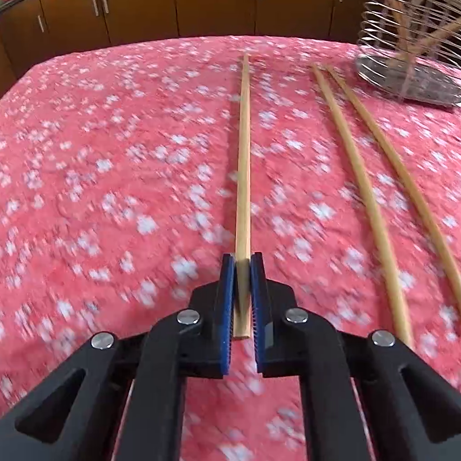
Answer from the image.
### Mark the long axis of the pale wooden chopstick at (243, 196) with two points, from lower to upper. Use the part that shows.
(242, 338) and (245, 54)

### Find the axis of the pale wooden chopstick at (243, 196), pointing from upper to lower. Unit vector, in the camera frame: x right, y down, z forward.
x=-0.04, y=0.86, z=-0.51

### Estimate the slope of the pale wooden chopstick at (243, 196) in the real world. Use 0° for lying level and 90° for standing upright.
0°.

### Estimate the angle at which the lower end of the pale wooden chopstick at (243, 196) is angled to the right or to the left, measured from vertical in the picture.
1° to the left.

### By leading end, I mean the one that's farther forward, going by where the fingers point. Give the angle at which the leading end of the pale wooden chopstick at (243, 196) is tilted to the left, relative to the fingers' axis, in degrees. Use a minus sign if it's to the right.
-1

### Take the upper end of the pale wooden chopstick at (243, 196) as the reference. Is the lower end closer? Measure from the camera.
Yes.

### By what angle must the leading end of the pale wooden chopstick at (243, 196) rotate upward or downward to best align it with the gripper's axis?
Turn it 36° downward.

